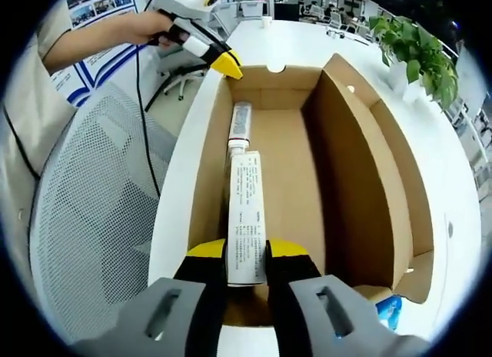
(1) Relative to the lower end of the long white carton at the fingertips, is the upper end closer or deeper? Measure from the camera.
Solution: Deeper.
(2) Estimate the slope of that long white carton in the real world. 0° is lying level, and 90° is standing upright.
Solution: 5 degrees.
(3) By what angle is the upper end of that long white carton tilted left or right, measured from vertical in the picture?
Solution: 0 degrees.
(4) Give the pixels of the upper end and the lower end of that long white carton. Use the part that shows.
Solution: <245, 151> and <246, 286>
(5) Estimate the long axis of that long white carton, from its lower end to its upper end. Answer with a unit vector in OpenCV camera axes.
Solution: [0.00, -0.85, 0.53]
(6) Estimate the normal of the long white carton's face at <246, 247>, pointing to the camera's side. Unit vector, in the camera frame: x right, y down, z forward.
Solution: [-0.04, -0.57, -0.82]
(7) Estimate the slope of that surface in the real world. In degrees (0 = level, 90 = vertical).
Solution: 8 degrees.
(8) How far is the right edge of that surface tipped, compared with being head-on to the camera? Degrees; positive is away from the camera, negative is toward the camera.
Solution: -2
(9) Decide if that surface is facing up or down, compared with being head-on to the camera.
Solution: Up.
